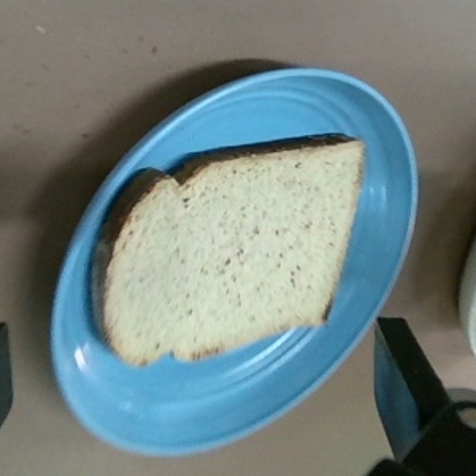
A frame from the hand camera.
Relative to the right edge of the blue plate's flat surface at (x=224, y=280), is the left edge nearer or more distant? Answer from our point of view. nearer
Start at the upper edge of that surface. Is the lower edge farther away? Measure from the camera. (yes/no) yes
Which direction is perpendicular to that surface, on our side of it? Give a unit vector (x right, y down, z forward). [0.52, 0.50, -0.69]
